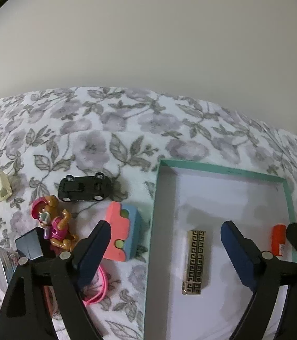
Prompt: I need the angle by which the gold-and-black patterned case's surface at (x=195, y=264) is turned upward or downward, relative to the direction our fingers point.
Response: Up by 43°.

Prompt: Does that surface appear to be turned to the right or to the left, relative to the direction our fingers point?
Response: Right.

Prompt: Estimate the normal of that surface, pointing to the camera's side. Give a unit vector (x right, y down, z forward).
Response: (0.04, -0.51, -0.86)

